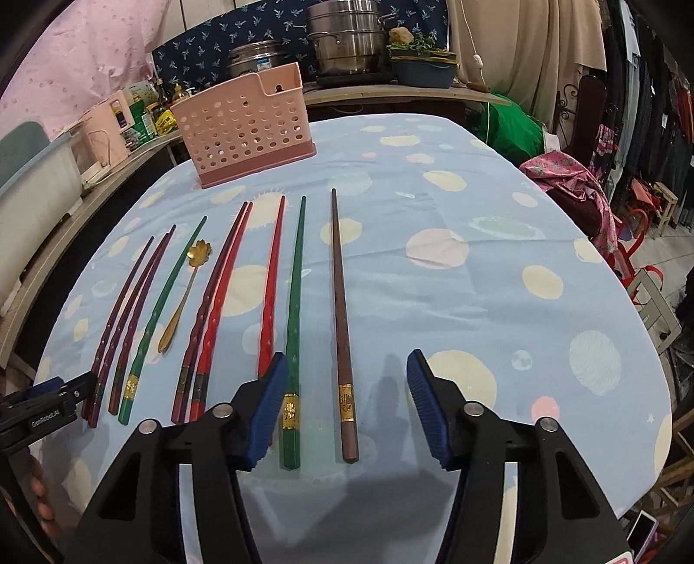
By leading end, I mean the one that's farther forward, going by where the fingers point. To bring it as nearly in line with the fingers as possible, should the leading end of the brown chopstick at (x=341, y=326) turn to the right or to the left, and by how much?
turn it 5° right
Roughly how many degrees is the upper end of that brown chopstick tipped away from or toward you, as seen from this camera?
45° away
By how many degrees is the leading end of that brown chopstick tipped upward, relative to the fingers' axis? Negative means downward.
35
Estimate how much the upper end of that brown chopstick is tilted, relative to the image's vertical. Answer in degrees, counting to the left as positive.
4
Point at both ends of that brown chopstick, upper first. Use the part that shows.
(x=333, y=188) and (x=351, y=463)
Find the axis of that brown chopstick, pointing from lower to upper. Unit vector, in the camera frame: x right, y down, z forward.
(-0.07, -0.73, 0.68)
